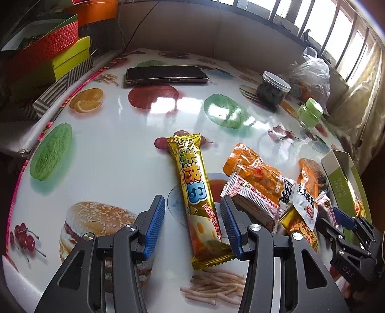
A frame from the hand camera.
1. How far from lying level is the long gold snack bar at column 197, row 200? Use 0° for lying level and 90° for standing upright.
2°
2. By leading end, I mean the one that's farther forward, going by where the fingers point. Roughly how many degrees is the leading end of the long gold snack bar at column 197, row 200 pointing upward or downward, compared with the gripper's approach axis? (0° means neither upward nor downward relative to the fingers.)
upward by 42°
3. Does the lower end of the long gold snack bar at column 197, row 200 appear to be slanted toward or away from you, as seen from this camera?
toward me
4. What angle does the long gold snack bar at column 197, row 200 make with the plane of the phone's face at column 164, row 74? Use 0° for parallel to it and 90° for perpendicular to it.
3°
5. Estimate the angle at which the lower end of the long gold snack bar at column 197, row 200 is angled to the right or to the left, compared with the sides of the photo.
to the right by 13°
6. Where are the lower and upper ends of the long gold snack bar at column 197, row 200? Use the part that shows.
column 213, row 266 and column 182, row 134
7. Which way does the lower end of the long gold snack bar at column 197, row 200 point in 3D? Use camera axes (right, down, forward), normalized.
(0.20, 0.80, -0.56)
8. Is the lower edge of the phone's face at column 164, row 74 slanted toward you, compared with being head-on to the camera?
yes
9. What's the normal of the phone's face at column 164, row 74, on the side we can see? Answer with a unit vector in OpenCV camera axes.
(0.18, -0.56, -0.81)
